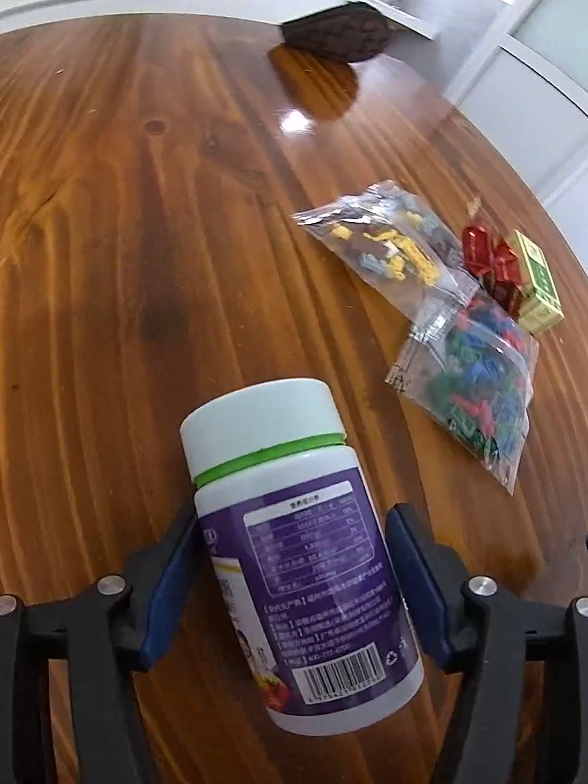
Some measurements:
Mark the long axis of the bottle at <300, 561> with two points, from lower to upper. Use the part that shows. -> <354, 731> and <250, 385>
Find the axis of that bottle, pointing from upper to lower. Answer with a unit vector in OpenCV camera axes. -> x=0.28, y=0.92, z=-0.28
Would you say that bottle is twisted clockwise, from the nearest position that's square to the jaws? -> Nope.
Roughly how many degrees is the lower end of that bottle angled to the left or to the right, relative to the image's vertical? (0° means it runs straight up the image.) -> Right by 17 deg.
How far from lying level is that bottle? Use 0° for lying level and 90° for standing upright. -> 1 deg.
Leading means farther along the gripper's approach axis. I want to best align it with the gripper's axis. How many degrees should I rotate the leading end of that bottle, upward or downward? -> Turn it down by 60 deg.
